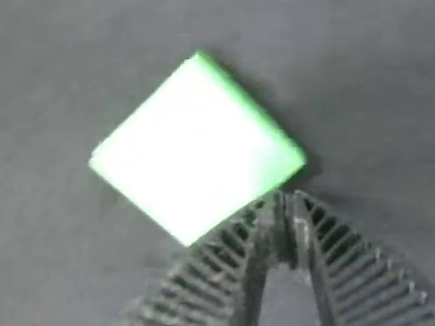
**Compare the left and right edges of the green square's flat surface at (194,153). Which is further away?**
left

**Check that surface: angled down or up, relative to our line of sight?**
down

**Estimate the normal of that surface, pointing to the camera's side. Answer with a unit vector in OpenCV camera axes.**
x=-0.21, y=0.30, z=-0.93

